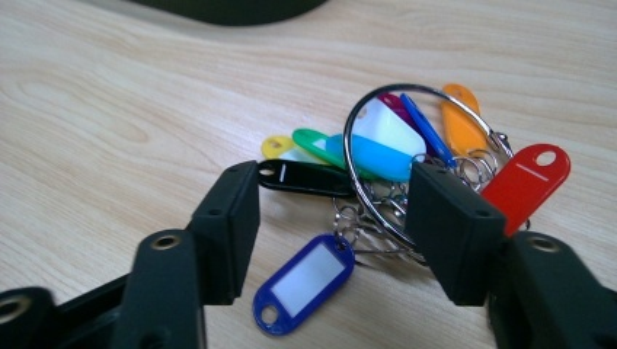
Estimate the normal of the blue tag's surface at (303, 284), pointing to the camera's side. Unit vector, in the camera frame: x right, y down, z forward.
x=-0.13, y=-0.43, z=-0.89

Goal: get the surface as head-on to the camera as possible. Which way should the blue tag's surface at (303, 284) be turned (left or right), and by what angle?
Turn it right by 8 deg.

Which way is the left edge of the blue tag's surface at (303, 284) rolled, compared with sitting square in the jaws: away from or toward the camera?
Away.

